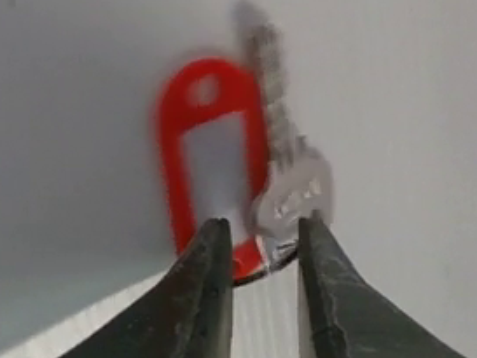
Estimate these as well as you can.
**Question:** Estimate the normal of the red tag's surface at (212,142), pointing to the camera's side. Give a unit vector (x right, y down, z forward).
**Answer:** [0.57, 0.29, -0.77]

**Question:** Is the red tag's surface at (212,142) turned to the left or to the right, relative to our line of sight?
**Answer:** to the right

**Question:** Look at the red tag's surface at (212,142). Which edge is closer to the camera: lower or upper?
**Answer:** the upper edge

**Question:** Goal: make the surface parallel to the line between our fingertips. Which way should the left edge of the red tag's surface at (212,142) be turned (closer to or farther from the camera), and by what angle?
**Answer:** turn it 37 degrees farther from the camera

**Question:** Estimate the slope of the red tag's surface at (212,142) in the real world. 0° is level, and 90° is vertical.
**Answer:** 0 degrees

